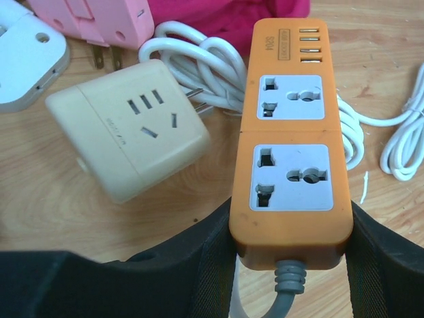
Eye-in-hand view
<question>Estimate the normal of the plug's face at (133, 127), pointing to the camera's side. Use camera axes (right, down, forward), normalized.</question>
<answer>(0.29, -0.24, -0.93)</answer>
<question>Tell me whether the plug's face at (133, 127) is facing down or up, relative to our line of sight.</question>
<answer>up</answer>
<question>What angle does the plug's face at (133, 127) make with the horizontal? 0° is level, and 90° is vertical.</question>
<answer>5 degrees</answer>
